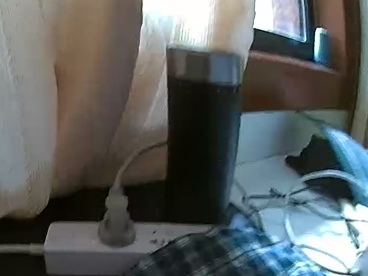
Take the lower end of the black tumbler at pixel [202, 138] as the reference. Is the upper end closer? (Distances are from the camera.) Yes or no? Yes.
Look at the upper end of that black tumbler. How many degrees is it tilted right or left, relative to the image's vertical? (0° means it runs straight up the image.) 3 degrees right.
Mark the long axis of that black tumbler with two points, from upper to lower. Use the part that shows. [201, 48] and [193, 227]
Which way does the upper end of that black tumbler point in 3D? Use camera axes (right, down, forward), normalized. x=0.06, y=-0.94, z=-0.33
